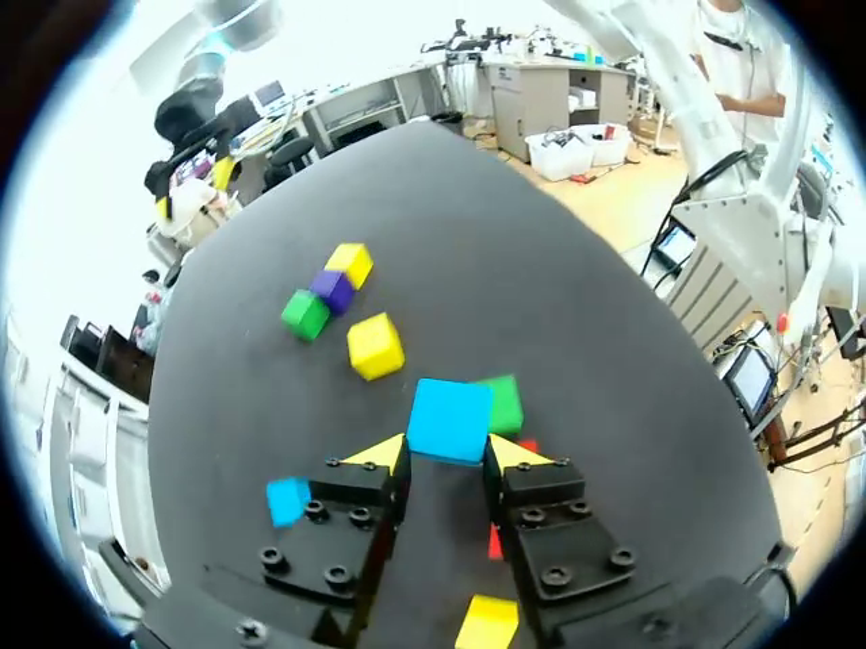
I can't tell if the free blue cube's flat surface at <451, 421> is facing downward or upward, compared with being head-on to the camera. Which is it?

upward

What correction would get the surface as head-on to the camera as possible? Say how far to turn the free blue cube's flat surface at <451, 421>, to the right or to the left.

turn it to the right by 2 degrees

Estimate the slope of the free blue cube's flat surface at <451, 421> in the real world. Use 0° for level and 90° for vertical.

8 degrees

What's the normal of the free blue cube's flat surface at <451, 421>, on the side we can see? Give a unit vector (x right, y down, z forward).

x=-0.09, y=-0.52, z=-0.85

